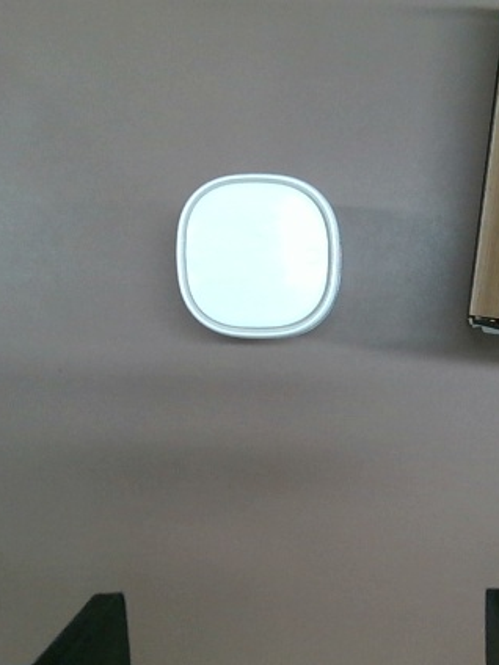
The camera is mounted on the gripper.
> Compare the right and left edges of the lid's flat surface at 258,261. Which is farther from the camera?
the left edge
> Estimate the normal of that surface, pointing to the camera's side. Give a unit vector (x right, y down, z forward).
[-0.16, 0.05, -0.99]
